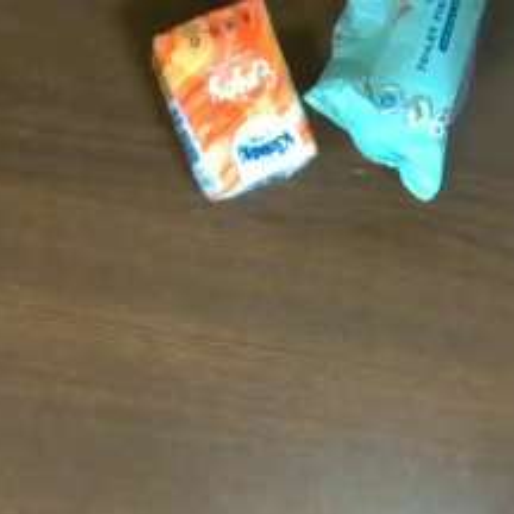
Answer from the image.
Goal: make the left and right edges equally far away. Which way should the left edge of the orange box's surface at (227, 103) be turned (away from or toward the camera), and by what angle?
turn it away from the camera by 7°

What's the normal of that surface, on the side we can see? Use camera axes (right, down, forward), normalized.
x=0.17, y=0.06, z=-0.98

